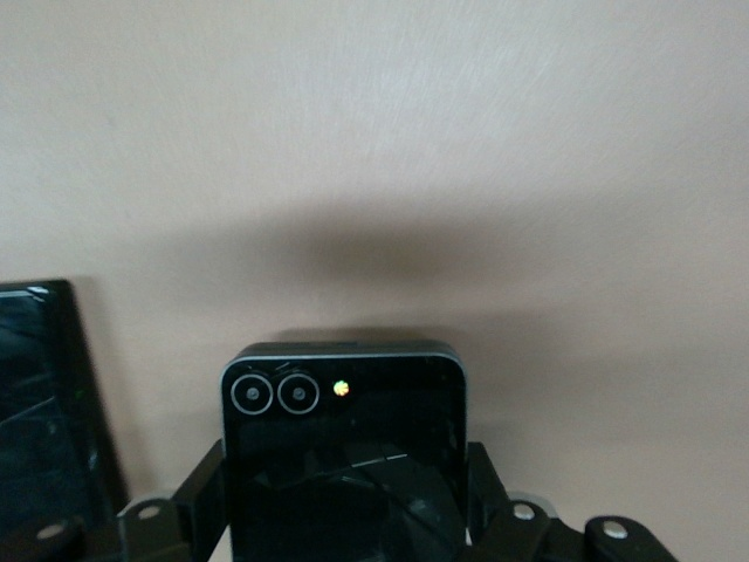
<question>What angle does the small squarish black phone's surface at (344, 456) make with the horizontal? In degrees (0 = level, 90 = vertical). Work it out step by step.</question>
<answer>Normal (right, down, forward): (0.02, 0.08, -1.00)
Up: (-0.06, 0.24, -0.97)
Result: 11 degrees.</answer>
